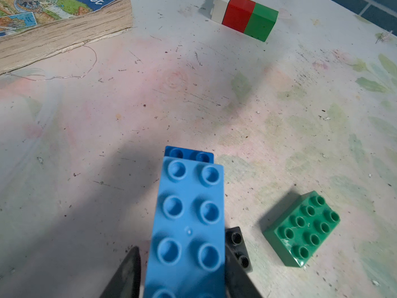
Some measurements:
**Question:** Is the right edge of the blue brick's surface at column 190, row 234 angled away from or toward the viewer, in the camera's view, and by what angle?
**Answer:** away from the viewer by 8°

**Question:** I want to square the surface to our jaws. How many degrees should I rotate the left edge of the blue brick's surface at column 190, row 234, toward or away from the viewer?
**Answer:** turn it away from the viewer by 5°

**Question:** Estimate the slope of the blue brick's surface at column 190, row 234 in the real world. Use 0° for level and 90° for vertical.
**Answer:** 3°

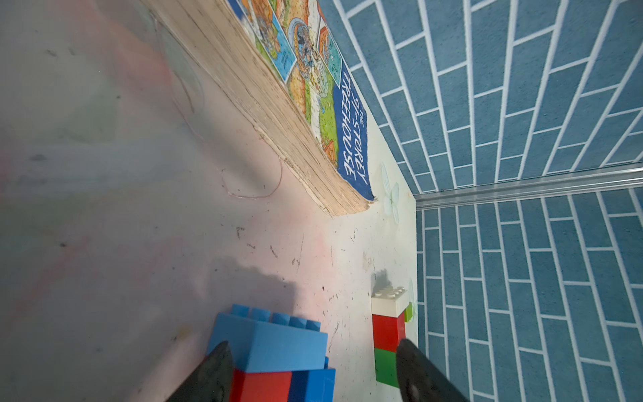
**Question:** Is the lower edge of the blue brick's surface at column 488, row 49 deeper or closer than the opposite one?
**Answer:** deeper

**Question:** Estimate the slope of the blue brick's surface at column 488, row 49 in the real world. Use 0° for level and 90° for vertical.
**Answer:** 89°

